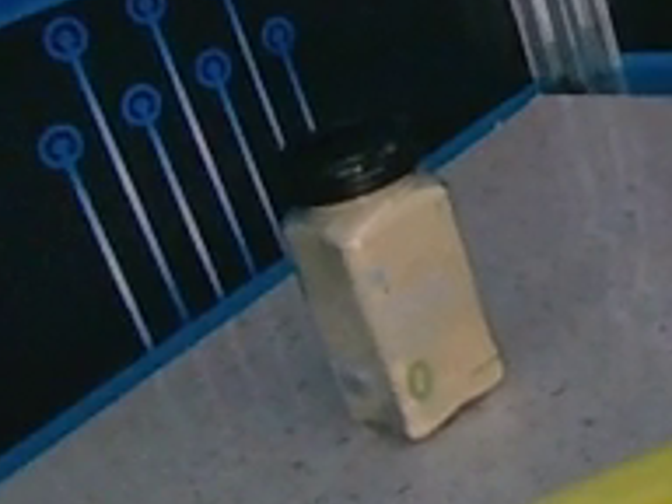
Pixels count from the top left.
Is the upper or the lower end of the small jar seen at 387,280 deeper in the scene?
The lower end.
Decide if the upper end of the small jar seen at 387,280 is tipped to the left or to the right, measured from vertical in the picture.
To the left.
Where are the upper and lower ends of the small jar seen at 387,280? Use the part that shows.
333,133 and 442,429
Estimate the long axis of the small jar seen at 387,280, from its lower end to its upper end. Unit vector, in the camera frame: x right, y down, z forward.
[-0.33, -0.87, -0.37]
